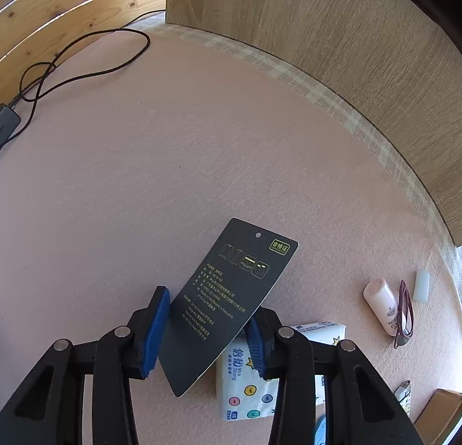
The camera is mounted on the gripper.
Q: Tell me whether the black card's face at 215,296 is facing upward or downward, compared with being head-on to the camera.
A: up
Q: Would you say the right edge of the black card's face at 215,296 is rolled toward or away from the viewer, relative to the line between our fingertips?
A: toward
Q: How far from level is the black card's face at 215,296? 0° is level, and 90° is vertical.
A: 40 degrees
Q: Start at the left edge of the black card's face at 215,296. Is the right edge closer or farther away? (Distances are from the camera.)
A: closer
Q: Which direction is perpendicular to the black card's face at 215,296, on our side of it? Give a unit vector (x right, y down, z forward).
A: [-0.48, -0.53, -0.70]
